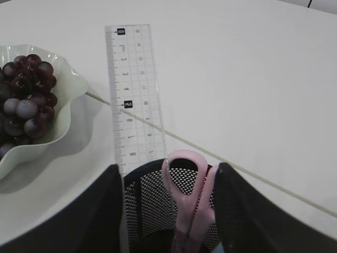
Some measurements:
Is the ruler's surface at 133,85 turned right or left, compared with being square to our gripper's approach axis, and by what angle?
7 degrees right

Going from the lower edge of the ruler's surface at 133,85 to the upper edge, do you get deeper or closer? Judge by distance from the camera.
deeper

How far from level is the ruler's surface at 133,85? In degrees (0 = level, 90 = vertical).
32 degrees

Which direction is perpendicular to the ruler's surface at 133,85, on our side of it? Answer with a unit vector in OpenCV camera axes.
x=0.11, y=-0.23, z=-0.97

